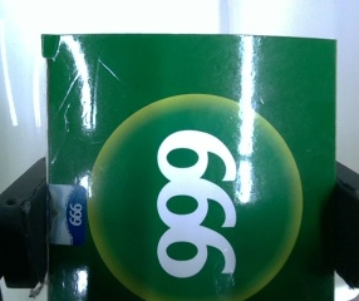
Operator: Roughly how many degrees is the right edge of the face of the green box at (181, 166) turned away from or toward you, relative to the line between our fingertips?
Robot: Away from me by 1 deg
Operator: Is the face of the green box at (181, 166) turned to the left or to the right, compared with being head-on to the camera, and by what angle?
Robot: To the right by 6 deg
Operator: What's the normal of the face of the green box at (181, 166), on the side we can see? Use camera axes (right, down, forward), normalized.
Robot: (0.09, 0.05, -0.99)
